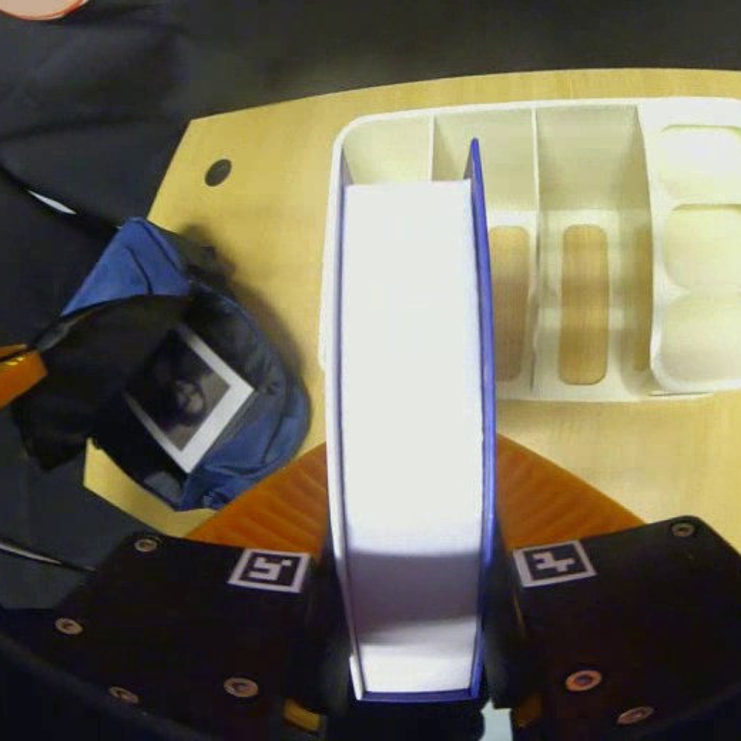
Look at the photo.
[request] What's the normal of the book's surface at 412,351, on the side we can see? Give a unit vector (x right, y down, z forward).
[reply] [-0.18, -0.04, -0.98]
